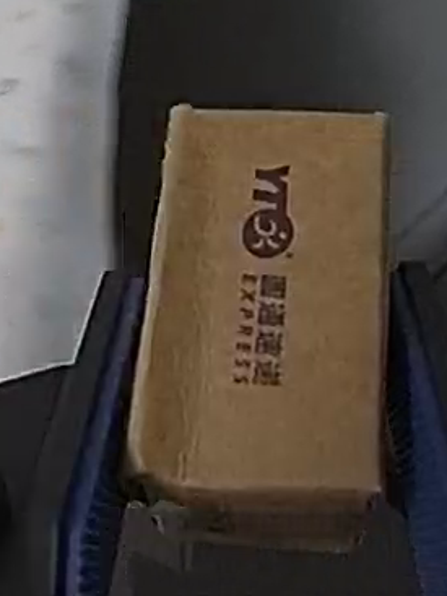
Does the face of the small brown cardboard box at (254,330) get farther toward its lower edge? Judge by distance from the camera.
no
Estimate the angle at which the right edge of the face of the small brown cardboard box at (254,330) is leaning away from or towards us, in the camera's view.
towards by 1°
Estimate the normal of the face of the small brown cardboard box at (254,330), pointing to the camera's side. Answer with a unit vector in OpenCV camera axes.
(-0.05, -0.43, -0.90)
